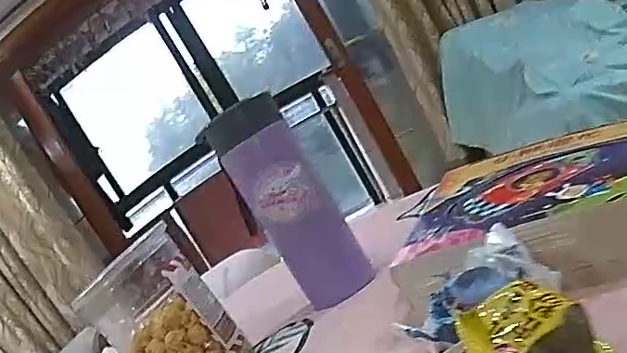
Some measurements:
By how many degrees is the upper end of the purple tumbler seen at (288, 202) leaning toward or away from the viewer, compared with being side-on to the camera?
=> toward by 3°
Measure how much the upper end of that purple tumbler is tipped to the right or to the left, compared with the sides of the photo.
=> left by 32°
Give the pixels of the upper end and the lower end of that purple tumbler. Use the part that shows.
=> (229, 108) and (349, 298)
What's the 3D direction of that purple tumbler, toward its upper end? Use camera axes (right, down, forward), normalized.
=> x=-0.51, y=-0.86, z=-0.04
